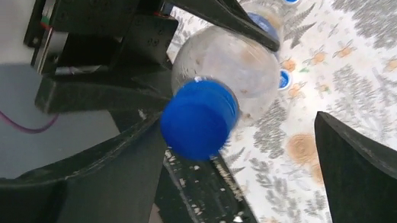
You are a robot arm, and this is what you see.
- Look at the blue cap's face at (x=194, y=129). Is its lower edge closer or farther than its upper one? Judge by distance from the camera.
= Farther
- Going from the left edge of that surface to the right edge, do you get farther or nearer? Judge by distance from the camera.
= Nearer
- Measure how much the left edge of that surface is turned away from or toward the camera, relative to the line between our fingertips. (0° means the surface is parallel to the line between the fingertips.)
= Away from the camera by 8 deg
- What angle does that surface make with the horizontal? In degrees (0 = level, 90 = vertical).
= 25 deg
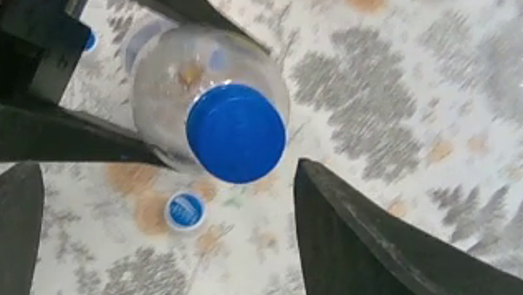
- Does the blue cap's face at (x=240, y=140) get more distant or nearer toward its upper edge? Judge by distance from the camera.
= Nearer
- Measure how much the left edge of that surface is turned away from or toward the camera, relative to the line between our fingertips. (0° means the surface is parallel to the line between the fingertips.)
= Toward the camera by 5 deg
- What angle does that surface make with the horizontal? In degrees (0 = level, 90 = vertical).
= 39 deg
